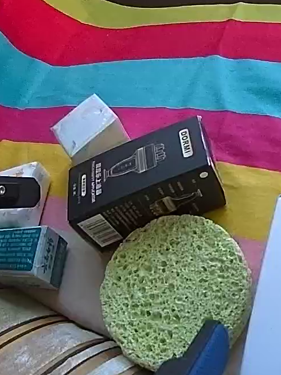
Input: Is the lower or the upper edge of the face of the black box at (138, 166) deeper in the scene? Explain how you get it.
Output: Normal (right, down, forward): (-0.41, -0.55, -0.73)
Result: the upper edge
